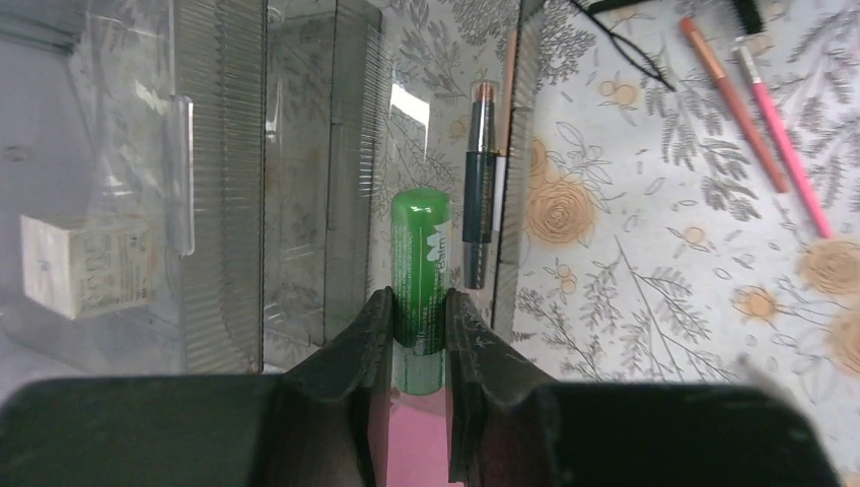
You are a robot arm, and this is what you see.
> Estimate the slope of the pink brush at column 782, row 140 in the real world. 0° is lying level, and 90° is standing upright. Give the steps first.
Ends: upper column 739, row 46; lower column 827, row 238
Axis, lower to upper (right, down, forward): [-0.38, -0.92, 0.06]
Up: [-0.46, 0.12, -0.88]
Result: 0°
